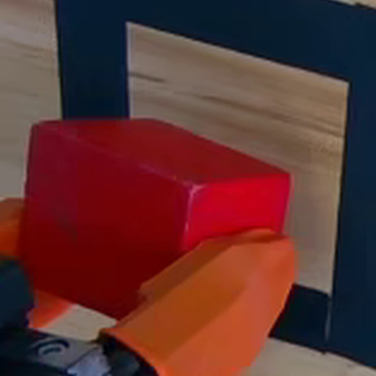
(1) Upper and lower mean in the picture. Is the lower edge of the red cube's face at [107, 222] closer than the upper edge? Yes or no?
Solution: no
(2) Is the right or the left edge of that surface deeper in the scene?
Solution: the left edge
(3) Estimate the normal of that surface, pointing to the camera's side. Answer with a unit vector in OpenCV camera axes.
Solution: (-0.59, 0.18, -0.79)
